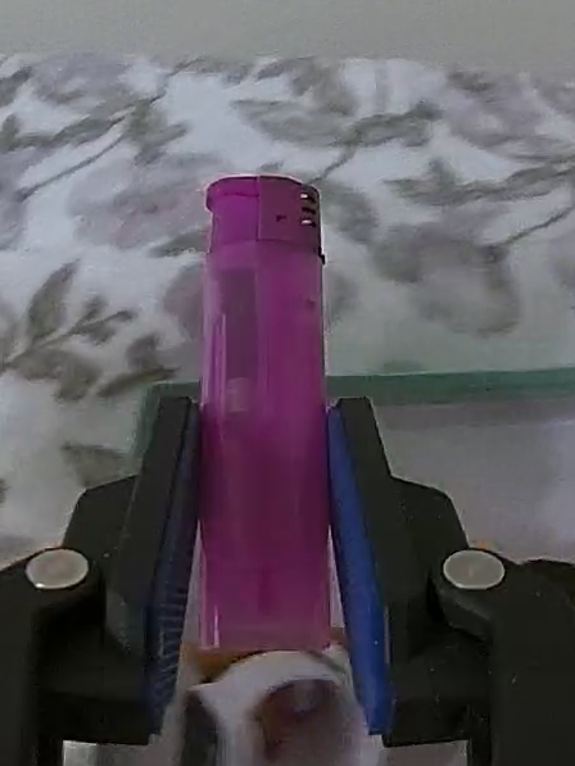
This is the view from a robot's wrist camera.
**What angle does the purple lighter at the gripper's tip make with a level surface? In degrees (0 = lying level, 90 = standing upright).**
19°

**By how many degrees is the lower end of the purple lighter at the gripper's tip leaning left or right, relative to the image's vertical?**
0°

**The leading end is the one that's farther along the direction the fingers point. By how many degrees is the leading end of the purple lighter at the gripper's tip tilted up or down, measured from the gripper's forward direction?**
51° up

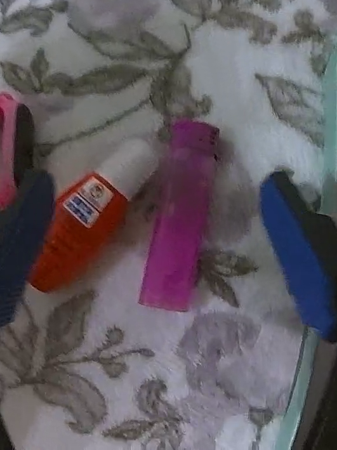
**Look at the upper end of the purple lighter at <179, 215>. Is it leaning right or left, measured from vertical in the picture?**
right

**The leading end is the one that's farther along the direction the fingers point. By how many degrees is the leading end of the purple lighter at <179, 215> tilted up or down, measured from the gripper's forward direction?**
45° up

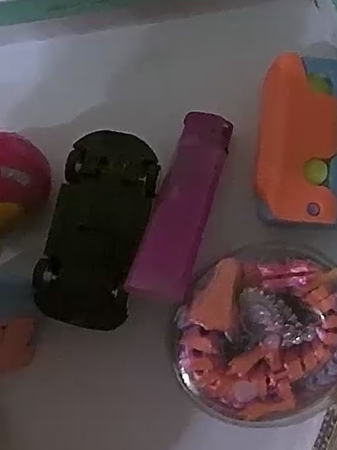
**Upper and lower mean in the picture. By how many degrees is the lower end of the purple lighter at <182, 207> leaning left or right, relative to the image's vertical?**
17° left

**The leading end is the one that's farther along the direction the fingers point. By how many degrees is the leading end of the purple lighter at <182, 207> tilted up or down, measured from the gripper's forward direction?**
21° up

